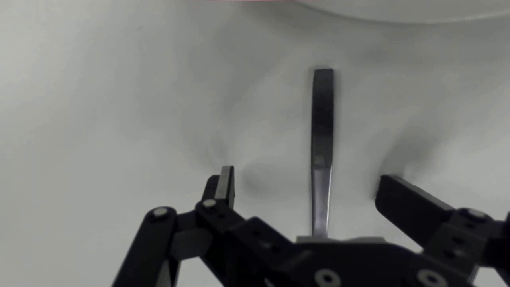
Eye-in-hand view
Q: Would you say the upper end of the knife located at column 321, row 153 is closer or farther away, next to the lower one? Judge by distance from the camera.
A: Closer.
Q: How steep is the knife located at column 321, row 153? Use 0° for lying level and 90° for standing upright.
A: 1°.
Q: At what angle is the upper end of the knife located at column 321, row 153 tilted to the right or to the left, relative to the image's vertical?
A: To the right by 2°.
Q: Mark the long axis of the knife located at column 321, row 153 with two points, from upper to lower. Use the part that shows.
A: column 324, row 68 and column 319, row 239
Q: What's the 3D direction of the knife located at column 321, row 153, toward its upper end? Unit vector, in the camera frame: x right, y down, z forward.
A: [-0.06, -0.94, -0.35]
